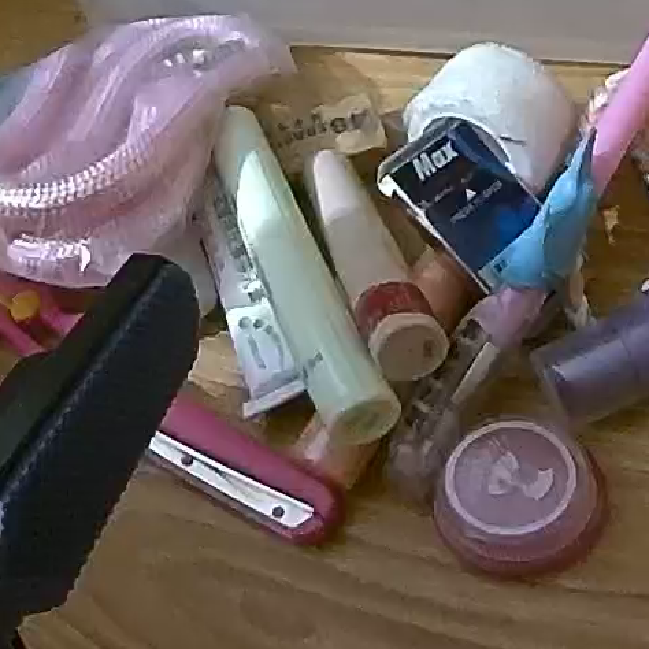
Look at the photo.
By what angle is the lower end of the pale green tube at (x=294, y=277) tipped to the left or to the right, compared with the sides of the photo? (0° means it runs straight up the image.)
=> 24 degrees to the right
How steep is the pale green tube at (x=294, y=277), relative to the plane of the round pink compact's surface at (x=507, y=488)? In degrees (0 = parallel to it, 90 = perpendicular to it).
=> 10 degrees
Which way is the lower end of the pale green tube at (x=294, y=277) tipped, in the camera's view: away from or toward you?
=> toward me
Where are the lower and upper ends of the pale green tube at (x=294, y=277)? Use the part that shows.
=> (x=372, y=441) and (x=226, y=108)
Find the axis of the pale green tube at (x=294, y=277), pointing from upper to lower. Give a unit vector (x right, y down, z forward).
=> [0.32, 0.70, -0.64]
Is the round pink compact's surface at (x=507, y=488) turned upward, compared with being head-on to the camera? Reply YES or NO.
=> YES
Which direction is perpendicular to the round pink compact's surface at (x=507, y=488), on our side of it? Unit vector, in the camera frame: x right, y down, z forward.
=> [-0.26, -0.42, -0.87]
